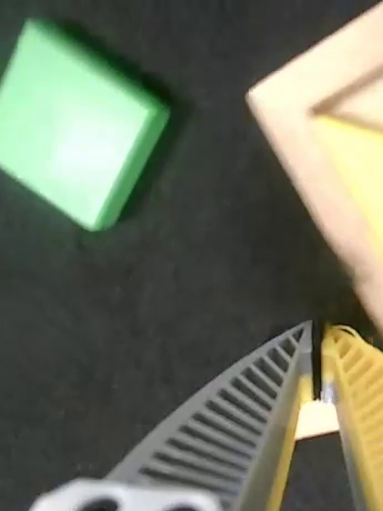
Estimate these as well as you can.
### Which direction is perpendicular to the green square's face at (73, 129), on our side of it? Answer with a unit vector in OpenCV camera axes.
[-0.44, 0.25, -0.86]

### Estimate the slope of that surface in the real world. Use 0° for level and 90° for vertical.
2 deg.

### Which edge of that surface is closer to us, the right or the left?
The right edge.

